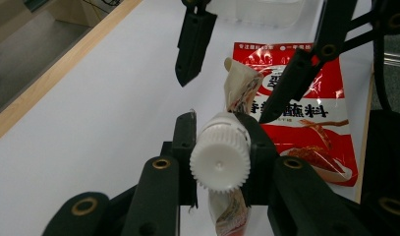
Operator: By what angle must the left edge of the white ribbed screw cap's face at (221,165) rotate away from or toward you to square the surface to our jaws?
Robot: Turn it toward me by 3 deg.
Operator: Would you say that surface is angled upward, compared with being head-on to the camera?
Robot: No.
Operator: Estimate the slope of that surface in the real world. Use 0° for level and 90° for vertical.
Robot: 39 deg.
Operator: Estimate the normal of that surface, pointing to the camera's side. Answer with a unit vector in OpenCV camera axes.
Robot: (-0.02, 0.10, -0.99)
